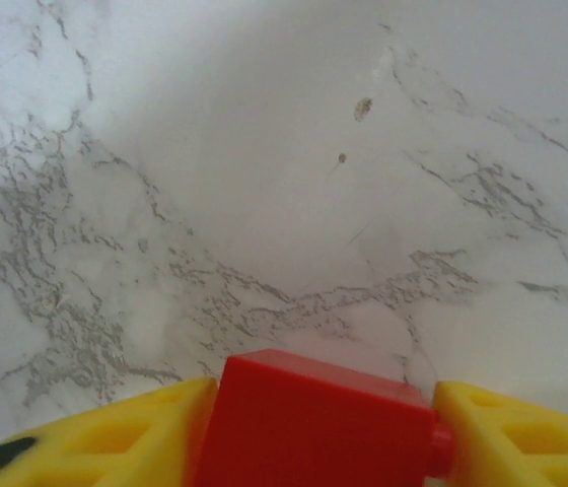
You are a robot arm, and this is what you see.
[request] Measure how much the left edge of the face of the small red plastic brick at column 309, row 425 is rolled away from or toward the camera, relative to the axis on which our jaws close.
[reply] 1° away from the camera.
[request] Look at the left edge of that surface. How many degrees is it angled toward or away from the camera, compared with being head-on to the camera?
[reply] 4° away from the camera.
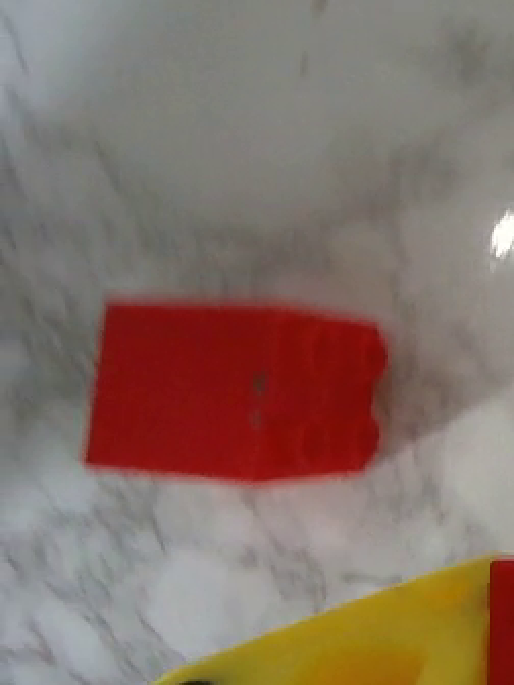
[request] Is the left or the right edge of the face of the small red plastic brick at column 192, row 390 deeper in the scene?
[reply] The left edge.
